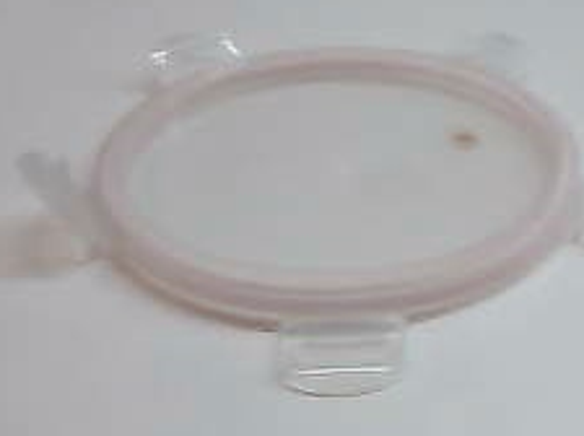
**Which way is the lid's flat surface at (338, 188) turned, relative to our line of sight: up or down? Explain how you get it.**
Normal (right, down, forward): x=-0.08, y=-0.83, z=-0.55
Result: Up

